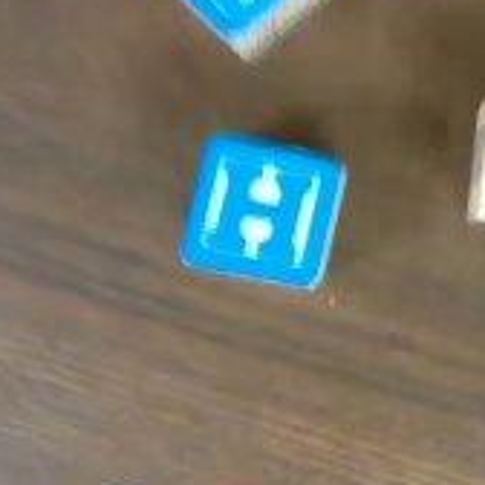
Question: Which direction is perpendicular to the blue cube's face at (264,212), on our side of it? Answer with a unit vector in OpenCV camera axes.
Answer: (-0.14, 0.04, -0.99)

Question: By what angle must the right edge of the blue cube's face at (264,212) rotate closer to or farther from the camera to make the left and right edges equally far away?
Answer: Turn it 7° farther from the camera.

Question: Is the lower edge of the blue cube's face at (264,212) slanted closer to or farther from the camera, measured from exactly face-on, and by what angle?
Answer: 0°.

